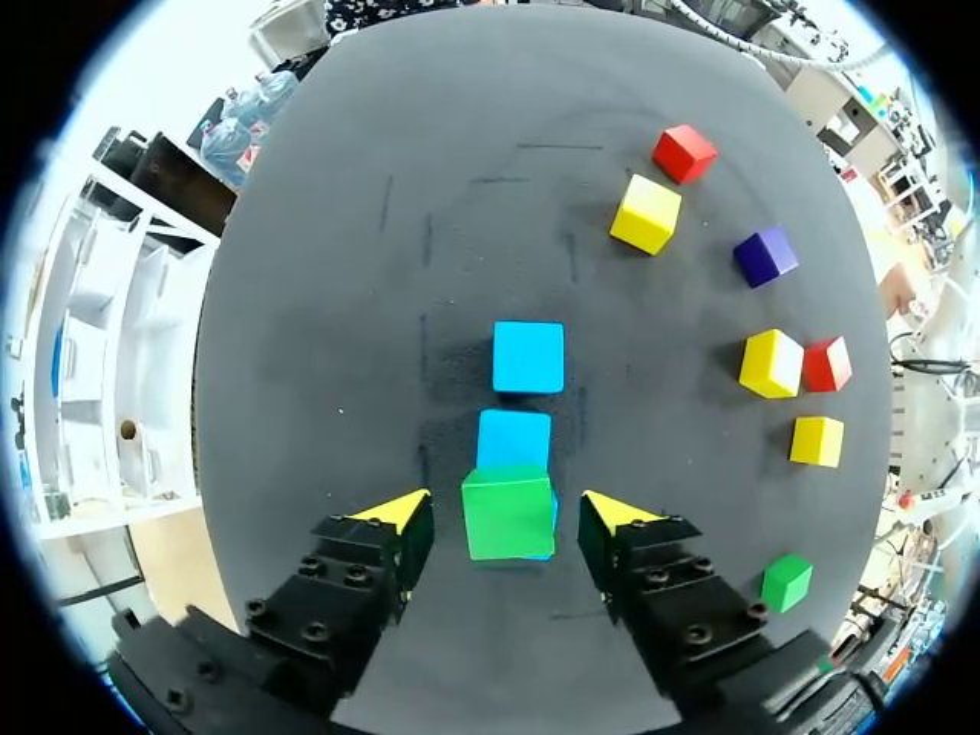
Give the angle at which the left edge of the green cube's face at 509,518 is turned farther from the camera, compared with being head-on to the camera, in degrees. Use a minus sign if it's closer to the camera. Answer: 2
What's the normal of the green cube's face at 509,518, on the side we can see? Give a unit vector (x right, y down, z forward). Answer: [-0.10, -0.13, -0.99]
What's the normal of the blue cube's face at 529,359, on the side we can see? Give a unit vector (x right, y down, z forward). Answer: [-0.09, -0.12, -0.99]
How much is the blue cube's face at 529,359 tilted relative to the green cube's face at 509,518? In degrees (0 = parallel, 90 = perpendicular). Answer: 1°
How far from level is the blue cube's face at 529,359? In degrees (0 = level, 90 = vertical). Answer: 0°
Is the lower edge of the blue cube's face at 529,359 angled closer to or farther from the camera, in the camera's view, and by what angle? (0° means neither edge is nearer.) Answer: closer to the camera by 9°
